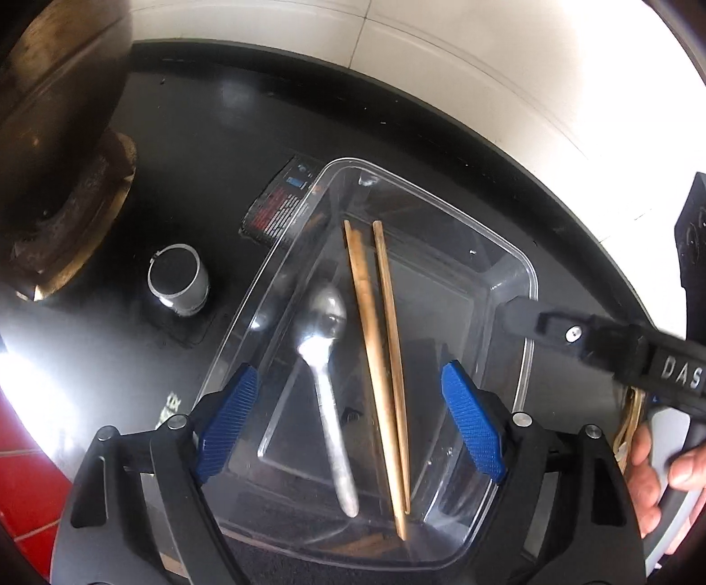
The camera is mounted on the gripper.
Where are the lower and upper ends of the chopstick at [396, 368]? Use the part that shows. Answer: [407, 514] and [376, 220]
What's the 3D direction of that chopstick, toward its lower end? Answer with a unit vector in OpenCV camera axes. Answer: x=0.10, y=0.97, z=-0.24
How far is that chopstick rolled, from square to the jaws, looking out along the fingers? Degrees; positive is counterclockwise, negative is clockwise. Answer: 7
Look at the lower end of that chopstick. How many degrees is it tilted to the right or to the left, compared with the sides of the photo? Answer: Right by 6 degrees.
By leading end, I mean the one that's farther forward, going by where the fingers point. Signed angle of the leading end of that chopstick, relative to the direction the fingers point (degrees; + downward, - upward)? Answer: -61
